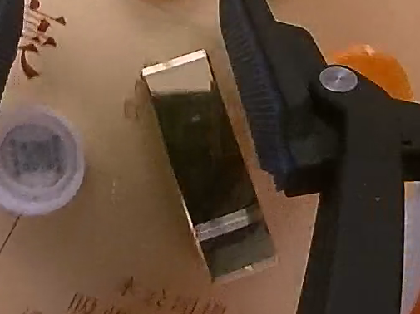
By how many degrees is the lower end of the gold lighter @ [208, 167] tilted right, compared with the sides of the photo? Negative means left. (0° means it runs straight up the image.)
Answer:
19
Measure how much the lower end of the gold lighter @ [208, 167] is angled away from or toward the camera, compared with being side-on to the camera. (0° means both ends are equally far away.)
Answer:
Away by 8 degrees.
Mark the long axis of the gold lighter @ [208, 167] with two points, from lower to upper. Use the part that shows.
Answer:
[245, 274] and [171, 58]
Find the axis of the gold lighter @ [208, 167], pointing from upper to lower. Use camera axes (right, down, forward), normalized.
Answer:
(0.32, 0.94, 0.11)
